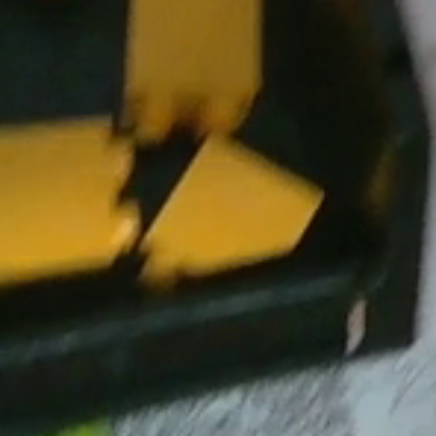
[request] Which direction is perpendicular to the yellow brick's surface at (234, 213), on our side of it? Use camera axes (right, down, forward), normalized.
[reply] [0.10, -0.24, -0.97]
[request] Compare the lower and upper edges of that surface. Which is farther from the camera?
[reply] the upper edge
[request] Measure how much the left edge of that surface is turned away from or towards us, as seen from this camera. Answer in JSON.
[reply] {"direction": "towards", "degrees": 6}
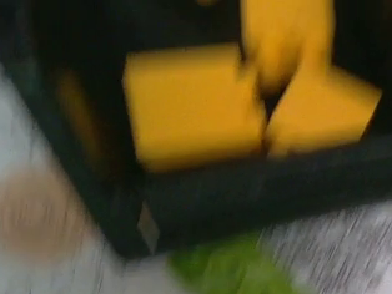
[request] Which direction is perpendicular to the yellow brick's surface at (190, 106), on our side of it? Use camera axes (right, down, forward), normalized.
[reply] [-0.16, -0.40, -0.90]
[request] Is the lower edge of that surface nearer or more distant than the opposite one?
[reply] nearer
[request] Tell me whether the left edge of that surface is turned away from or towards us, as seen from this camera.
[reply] away
